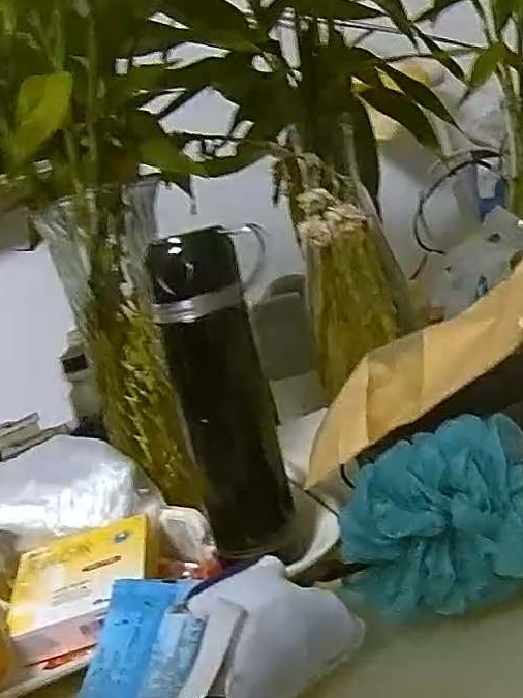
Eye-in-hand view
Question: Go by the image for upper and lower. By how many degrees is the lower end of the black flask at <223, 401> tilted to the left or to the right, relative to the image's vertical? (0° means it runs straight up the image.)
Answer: 15 degrees right.

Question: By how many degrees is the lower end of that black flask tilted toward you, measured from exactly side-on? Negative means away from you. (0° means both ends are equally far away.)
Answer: -16

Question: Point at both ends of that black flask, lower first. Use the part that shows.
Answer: <272, 568> and <182, 233>

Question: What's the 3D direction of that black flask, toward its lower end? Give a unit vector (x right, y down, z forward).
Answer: [0.24, 0.95, 0.21]

